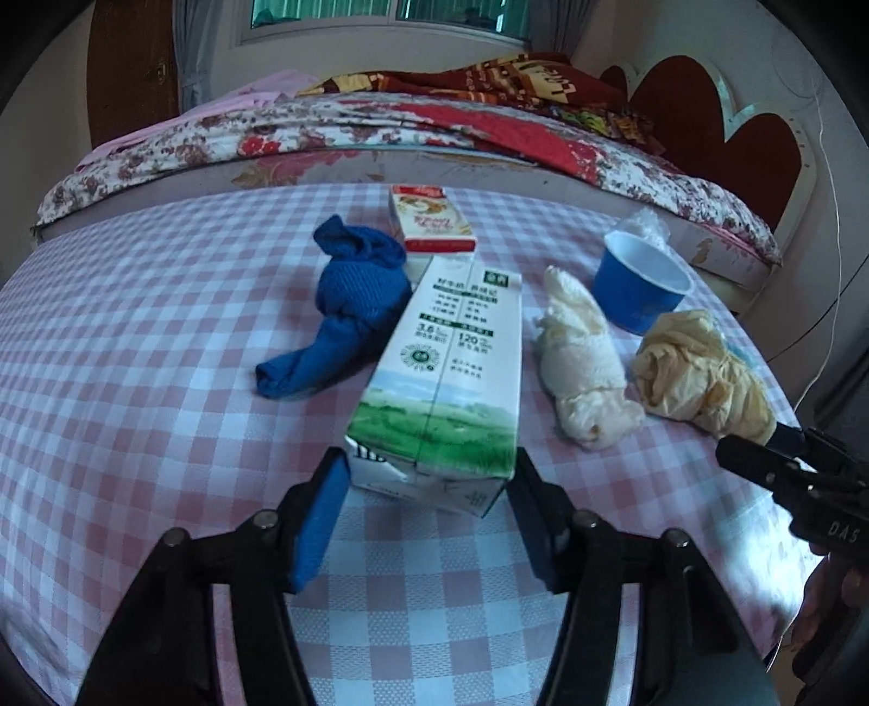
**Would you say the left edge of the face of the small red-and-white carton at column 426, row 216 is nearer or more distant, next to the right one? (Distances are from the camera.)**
Nearer

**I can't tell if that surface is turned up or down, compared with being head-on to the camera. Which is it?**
Up

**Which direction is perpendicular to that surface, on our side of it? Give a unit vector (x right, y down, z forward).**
[0.17, -0.69, -0.71]

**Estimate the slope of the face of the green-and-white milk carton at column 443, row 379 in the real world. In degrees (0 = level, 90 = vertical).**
2 degrees

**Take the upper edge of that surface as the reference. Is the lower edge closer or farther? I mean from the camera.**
Closer

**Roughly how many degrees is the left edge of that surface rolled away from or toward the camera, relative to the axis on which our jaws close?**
3 degrees toward the camera

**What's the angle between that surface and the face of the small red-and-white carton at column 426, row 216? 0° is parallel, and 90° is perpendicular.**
4 degrees

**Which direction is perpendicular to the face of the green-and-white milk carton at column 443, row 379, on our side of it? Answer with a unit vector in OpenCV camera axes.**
[0.09, -0.69, -0.72]

